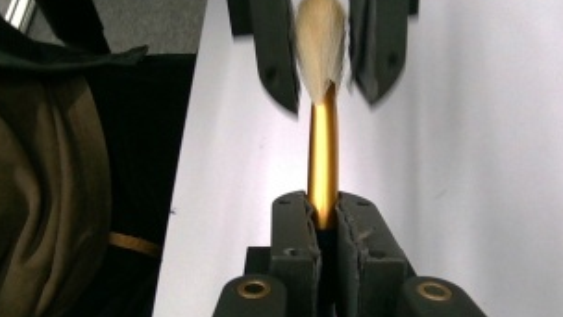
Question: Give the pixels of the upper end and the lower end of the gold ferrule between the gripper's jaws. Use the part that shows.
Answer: x=326, y=84 and x=322, y=229

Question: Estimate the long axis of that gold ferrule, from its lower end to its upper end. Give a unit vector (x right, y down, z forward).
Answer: [0.02, -1.00, -0.01]

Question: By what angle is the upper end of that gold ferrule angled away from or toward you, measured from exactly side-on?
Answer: 0°

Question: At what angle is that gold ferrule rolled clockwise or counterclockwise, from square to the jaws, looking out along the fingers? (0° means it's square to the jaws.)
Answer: clockwise by 1°

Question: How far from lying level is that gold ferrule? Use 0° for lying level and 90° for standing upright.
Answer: 26°

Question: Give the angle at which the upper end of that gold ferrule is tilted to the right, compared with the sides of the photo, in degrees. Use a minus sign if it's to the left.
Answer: 1

